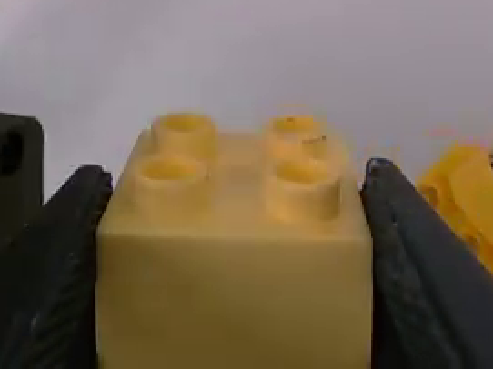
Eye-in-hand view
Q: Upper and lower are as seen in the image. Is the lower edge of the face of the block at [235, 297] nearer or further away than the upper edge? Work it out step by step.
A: Normal (right, down, forward): [-0.01, 0.43, -0.90]
Result: further away
